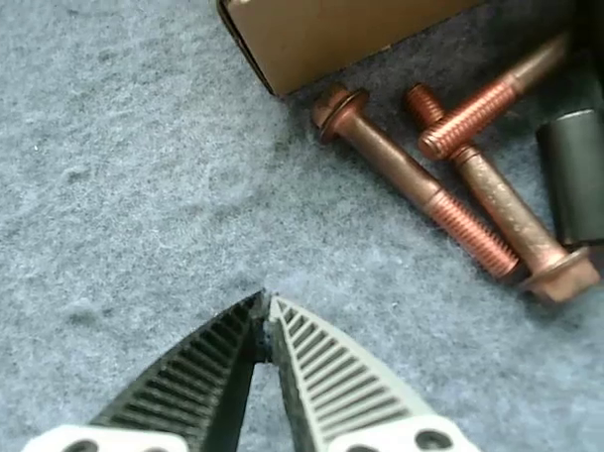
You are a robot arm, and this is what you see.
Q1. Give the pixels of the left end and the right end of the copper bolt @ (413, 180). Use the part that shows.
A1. (322, 95) and (511, 271)

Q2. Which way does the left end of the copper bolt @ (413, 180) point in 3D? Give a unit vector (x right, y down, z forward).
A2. (-0.68, -0.71, 0.19)

